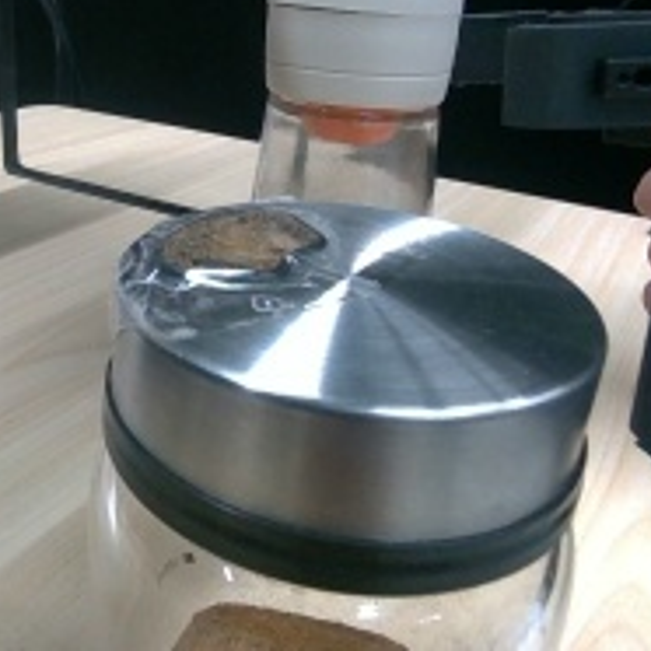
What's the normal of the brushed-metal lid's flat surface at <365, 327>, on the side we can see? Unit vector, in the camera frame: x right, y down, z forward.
(0.16, -0.86, -0.49)
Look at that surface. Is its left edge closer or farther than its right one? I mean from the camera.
closer
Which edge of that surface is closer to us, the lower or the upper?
the lower edge
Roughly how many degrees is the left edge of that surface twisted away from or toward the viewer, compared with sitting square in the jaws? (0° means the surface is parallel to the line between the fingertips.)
toward the viewer by 5°
